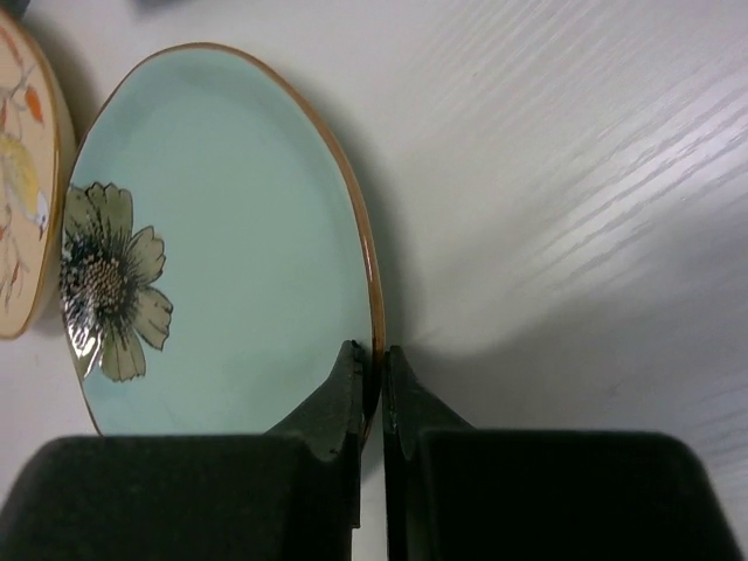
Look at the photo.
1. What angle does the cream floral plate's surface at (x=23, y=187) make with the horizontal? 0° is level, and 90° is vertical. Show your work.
Normal (right, down, forward): (-0.55, 0.07, -0.83)
Up: (-0.55, 0.09, -0.83)
Result: 1 degree
